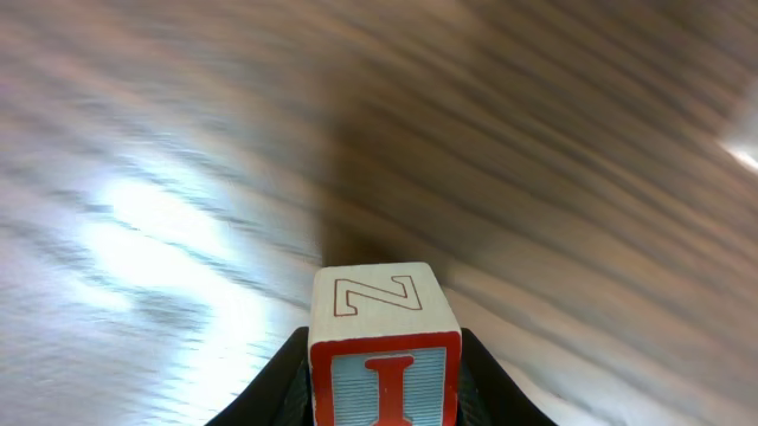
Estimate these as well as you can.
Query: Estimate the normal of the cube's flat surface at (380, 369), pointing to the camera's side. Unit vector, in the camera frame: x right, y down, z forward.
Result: (0.11, 0.30, -0.95)
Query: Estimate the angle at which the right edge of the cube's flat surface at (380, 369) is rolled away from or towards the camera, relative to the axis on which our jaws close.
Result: 7 deg away
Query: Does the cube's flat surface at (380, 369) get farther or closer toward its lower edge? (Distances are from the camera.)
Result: Farther
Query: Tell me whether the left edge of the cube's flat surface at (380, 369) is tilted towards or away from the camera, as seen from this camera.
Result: Towards
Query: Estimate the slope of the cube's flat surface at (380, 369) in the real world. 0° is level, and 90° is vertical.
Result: 1 deg
